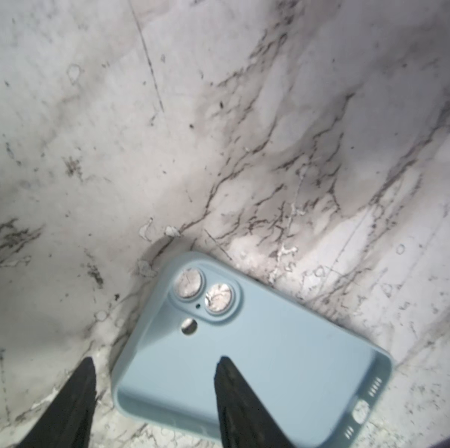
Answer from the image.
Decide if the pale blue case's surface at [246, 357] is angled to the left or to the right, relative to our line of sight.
To the right.

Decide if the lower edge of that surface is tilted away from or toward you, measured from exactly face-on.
Away from me.

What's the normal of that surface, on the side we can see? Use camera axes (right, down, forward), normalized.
x=0.47, y=0.17, z=-0.87

